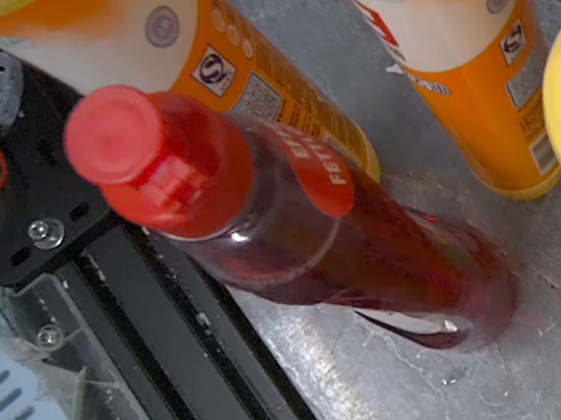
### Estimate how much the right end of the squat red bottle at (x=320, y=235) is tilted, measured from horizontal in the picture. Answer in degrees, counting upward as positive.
-26

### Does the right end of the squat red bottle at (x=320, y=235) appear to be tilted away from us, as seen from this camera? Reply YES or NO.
YES

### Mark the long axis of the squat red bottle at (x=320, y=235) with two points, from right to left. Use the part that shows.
(x=508, y=325) and (x=70, y=115)

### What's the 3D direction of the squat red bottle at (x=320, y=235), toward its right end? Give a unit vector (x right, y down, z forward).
x=0.68, y=0.33, z=0.65

